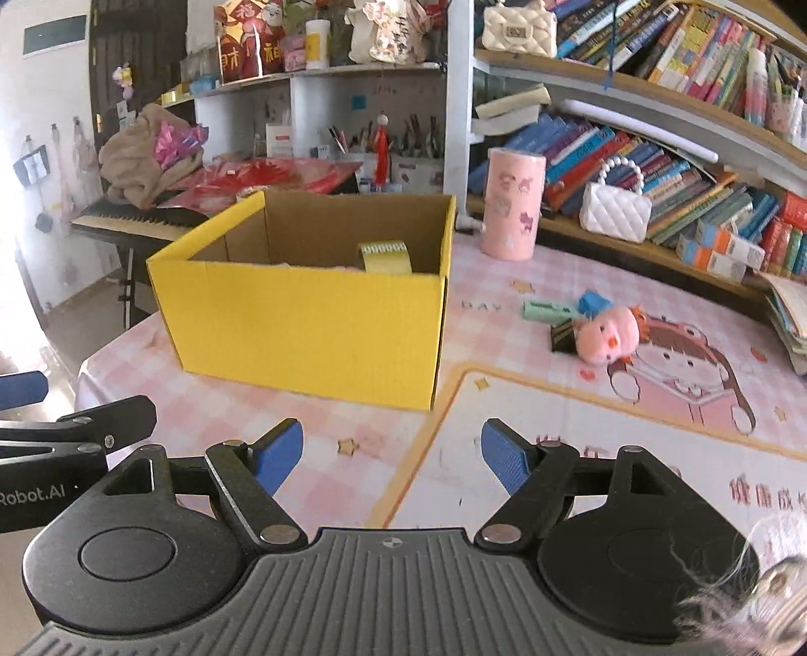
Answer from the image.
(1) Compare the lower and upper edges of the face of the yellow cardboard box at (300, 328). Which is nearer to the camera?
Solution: The upper edge.
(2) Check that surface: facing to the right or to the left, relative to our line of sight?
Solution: To the left.
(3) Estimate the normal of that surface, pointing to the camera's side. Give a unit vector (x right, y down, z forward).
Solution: (-0.15, 0.57, -0.81)
